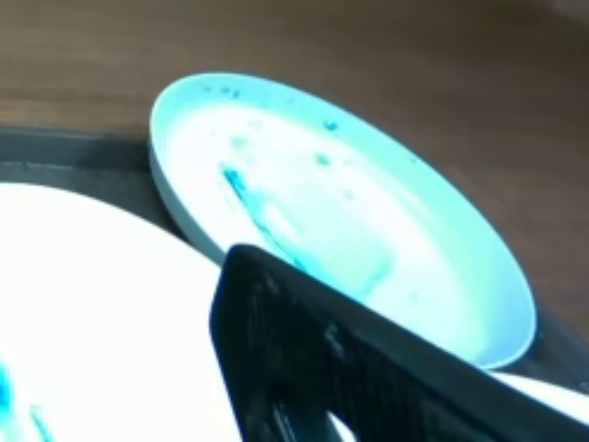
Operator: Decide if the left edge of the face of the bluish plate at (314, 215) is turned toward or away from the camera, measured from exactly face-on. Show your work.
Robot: Normal (right, down, forward): x=0.52, y=-0.65, z=-0.55
Result: Toward the camera
